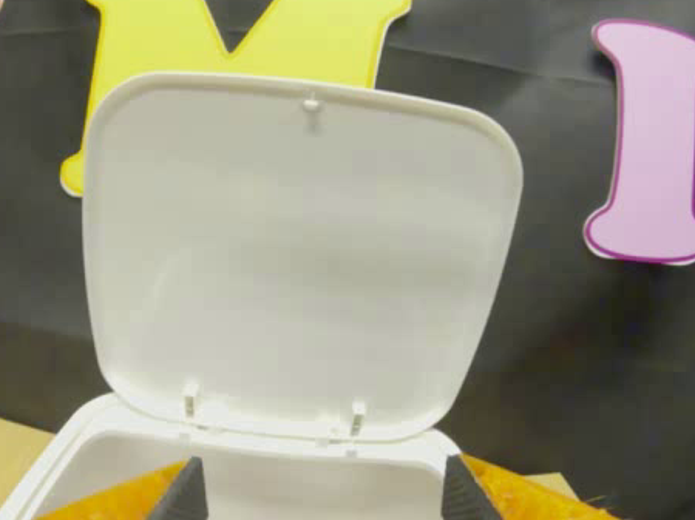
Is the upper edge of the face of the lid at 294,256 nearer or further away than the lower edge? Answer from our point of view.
nearer
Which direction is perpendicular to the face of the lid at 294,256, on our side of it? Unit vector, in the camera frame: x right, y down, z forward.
[0.06, 0.36, -0.93]
